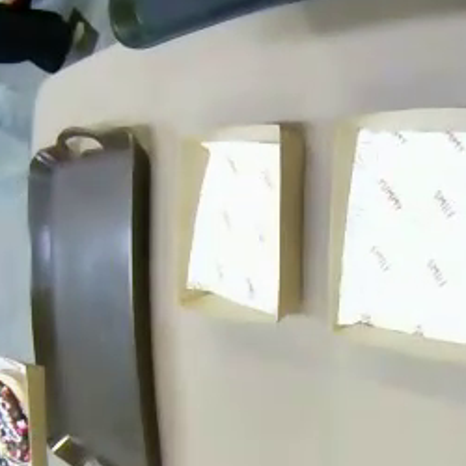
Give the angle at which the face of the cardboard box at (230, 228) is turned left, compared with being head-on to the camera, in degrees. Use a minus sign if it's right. 52
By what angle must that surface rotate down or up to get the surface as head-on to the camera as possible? Turn it 2 degrees up
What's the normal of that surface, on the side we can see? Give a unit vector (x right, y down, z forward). x=-0.79, y=0.02, z=-0.62
